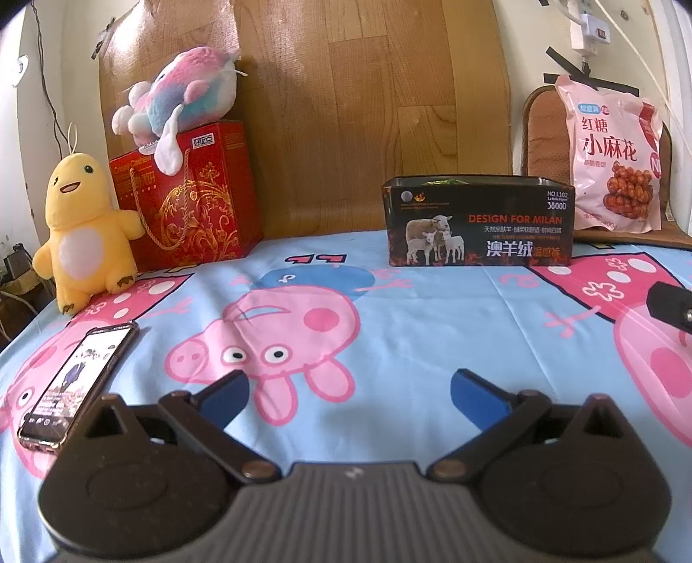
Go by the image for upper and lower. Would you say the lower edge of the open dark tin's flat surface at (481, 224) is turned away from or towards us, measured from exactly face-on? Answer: Away.
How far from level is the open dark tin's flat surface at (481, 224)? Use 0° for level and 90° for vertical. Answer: 86 degrees.
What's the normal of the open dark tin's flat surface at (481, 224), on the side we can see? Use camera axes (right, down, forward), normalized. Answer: (-0.26, 0.38, -0.89)
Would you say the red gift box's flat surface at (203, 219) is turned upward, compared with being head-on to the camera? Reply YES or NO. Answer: NO
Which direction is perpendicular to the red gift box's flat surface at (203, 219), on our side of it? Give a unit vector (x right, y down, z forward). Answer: (-0.03, 0.44, -0.90)
